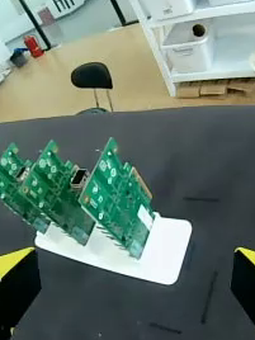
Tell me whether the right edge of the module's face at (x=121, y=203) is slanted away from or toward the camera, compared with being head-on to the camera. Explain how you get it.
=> Normal (right, down, forward): (0.84, 0.03, -0.54)
Result: Away from the camera.
